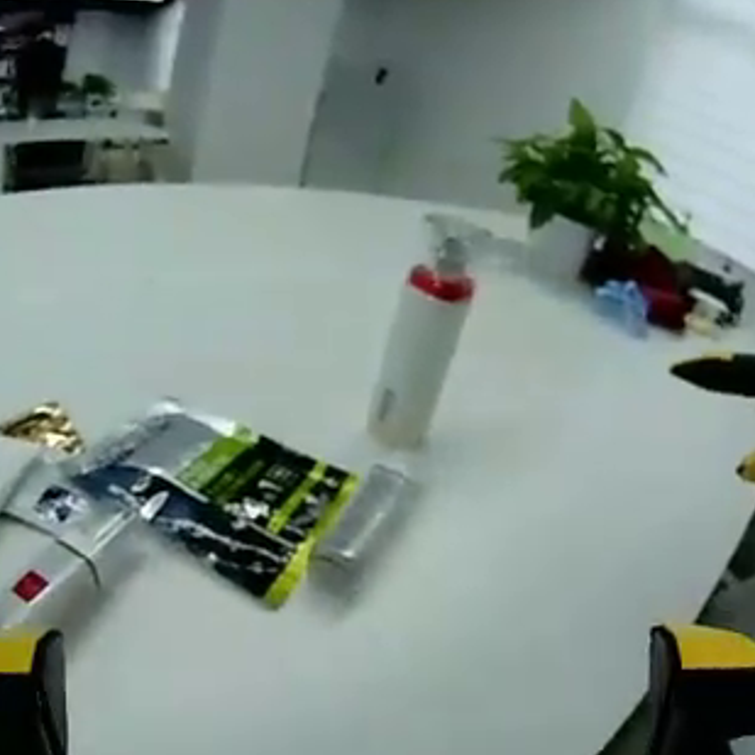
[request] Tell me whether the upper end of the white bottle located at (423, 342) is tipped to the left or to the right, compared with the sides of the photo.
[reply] right
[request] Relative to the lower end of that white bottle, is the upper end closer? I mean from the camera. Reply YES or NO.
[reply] YES
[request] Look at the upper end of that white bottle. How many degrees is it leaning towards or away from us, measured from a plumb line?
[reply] away by 3 degrees
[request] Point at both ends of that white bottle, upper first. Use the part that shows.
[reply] (455, 238) and (390, 447)
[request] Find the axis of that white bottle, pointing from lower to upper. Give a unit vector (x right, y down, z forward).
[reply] x=0.25, y=-0.87, z=-0.42
